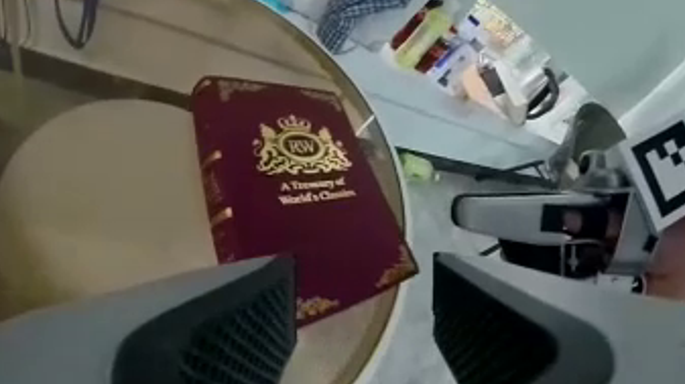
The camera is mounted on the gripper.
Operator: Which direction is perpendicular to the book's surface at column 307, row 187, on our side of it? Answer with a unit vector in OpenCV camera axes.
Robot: x=0.49, y=-0.46, z=-0.74
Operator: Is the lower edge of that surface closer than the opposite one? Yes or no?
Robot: yes
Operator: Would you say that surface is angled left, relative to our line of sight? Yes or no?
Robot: no
